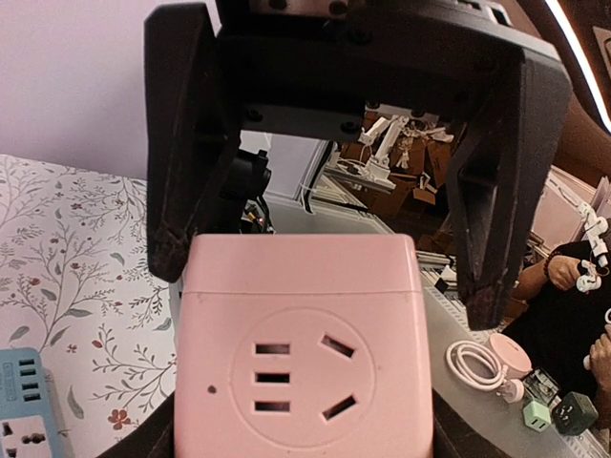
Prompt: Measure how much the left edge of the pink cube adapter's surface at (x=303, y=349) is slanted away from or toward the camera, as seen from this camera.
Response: 0°

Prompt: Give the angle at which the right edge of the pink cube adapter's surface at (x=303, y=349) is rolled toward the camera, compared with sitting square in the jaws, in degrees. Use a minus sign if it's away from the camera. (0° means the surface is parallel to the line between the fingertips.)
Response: 0

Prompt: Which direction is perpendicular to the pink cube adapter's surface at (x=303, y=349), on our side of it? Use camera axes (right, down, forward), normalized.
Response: x=0.01, y=-0.45, z=-0.89

